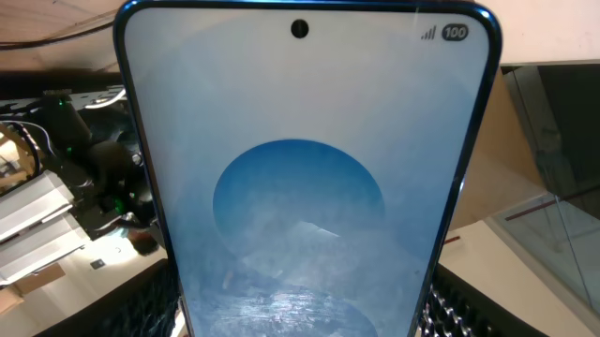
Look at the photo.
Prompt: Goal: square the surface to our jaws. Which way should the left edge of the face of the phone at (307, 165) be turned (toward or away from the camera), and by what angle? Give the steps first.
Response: Normal (right, down, forward): [-0.04, 0.43, -0.90]
Line between the fingertips: [1.00, 0.01, -0.01]
Result: Turn it 2 degrees toward the camera

